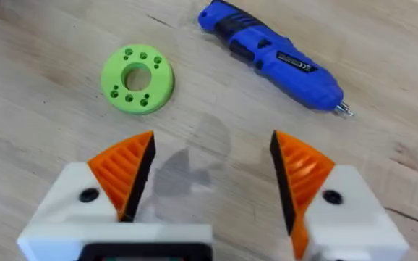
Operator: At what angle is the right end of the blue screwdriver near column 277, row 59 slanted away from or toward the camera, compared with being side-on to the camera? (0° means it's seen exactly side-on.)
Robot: 6 degrees toward the camera
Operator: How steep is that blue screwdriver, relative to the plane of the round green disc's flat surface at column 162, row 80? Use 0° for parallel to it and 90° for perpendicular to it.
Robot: 3 degrees
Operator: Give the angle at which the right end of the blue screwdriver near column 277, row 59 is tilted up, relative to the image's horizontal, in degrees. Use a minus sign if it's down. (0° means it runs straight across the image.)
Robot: -37
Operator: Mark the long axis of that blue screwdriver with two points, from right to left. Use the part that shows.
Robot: column 351, row 116 and column 205, row 4
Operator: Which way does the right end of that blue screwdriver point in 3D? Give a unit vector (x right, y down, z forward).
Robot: [0.76, 0.64, -0.12]
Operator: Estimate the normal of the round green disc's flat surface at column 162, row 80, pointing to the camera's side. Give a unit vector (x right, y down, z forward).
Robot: [0.04, -0.14, -0.99]
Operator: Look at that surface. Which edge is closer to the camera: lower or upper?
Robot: the lower edge
